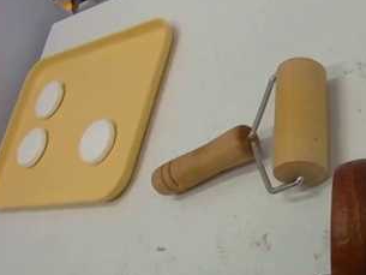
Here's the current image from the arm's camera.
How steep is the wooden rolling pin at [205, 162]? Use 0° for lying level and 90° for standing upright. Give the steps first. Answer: Ends: right [255, 136]; left [154, 188]
Axis, left to right (right, down, forward): [0.62, -0.38, -0.68]
Up: [-0.74, -0.42, -0.53]
Result: 4 degrees
